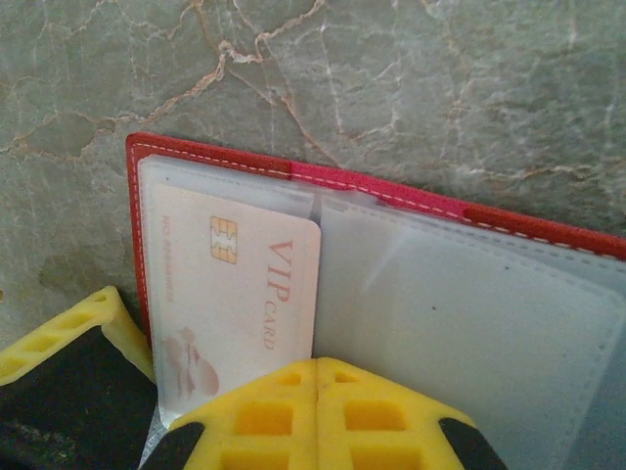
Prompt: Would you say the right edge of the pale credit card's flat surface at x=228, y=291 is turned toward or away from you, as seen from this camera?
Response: Toward me

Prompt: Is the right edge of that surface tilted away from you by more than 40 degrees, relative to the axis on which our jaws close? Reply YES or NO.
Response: NO

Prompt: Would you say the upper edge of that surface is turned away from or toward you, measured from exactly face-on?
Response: Toward me

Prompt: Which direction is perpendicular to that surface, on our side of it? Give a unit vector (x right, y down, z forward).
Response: [-0.47, 0.25, -0.85]

